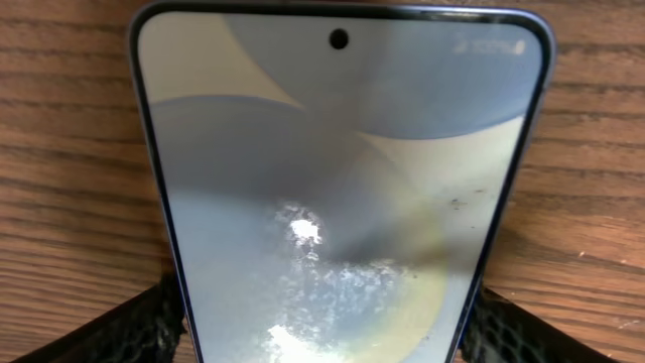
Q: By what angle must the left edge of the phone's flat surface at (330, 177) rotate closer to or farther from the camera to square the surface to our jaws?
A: Turn it 1 degree closer to the camera
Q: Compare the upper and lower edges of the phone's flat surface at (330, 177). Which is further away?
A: Lower
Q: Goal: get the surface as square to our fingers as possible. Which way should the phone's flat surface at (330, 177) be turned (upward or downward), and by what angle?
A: Turn it 1 degree up
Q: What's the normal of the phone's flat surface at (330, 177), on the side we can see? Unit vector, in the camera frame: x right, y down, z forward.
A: [-0.02, 0.46, -0.89]
